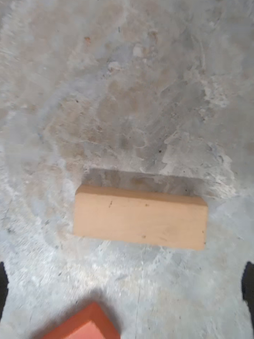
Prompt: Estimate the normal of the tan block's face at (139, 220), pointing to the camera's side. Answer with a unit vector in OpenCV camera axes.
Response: (-0.03, 0.21, -0.98)

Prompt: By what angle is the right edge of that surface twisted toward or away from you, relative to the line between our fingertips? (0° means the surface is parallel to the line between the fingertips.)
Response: 3° toward me

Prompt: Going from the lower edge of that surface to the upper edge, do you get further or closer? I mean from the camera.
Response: Closer

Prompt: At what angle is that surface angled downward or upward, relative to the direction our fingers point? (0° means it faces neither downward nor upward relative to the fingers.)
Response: 21° upward

